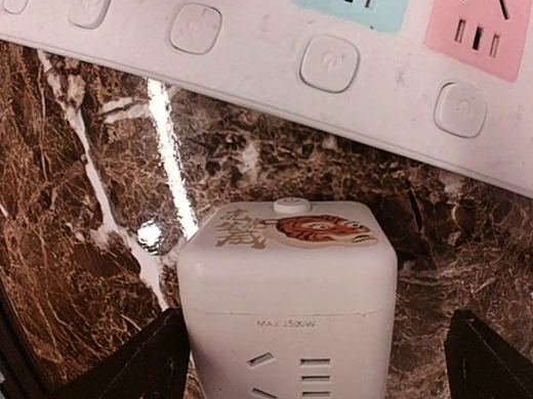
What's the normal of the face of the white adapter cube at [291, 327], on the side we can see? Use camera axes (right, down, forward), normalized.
(-0.12, 0.22, -0.97)

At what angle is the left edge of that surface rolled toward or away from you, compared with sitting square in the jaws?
Toward by 2 deg

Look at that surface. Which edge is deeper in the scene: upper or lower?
Lower

